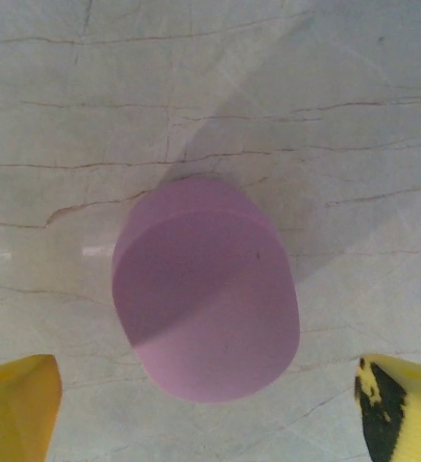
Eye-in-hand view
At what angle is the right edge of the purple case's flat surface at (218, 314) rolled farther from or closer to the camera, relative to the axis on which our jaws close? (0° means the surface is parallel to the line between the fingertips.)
Farther by 8°
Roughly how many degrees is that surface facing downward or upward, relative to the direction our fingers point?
Down by 3°
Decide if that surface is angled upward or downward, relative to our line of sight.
Down
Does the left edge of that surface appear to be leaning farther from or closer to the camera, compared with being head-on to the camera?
Closer
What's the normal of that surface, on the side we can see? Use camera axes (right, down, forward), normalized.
[0.16, 0.48, -0.86]
